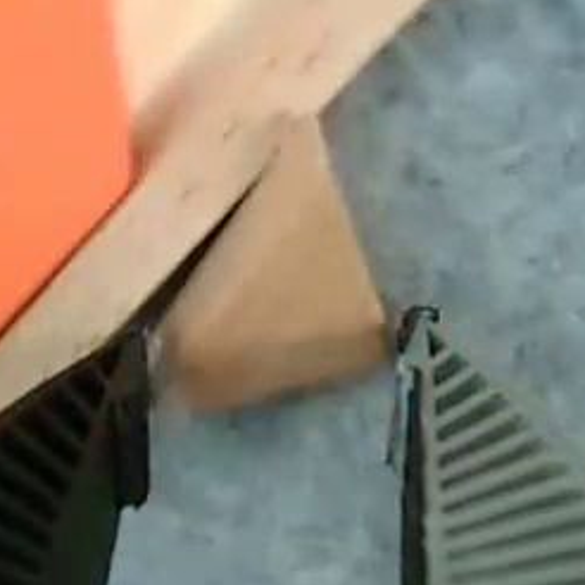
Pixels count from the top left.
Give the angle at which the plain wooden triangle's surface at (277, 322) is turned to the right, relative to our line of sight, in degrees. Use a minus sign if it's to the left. 12
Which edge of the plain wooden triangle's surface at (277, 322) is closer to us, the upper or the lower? upper
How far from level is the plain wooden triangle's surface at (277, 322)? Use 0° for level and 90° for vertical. 14°
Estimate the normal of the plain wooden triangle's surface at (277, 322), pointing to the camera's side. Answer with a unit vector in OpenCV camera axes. (0.16, 0.70, -0.70)
